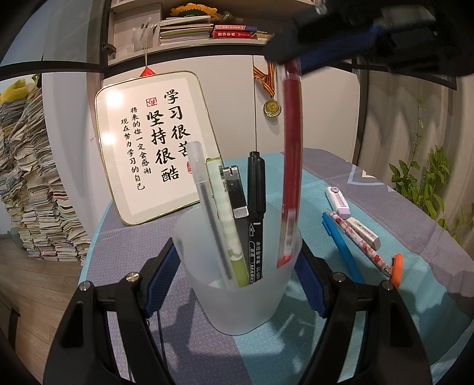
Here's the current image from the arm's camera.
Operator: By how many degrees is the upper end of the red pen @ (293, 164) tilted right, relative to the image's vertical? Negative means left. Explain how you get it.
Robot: Ends: upper (289, 60); lower (284, 269)
Result: 2
